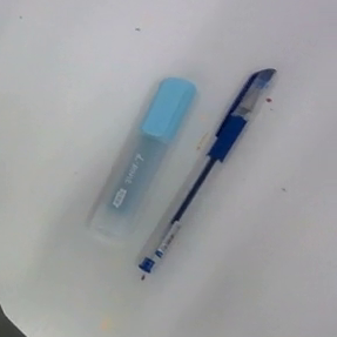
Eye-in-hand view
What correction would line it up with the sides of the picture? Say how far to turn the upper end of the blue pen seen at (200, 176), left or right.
turn it left by 31 degrees

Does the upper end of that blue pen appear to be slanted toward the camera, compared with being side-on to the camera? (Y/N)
N

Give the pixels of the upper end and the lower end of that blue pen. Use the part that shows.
(267, 67) and (142, 271)

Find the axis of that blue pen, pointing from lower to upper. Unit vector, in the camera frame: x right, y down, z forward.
(0.46, -0.85, 0.26)

